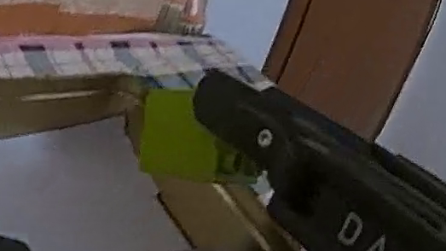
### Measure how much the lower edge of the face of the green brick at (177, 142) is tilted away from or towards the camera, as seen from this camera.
2° away from the camera

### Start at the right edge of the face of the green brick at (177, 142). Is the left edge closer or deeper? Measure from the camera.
Deeper

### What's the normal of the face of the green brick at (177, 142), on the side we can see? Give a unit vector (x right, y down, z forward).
(-0.50, 0.01, -0.86)

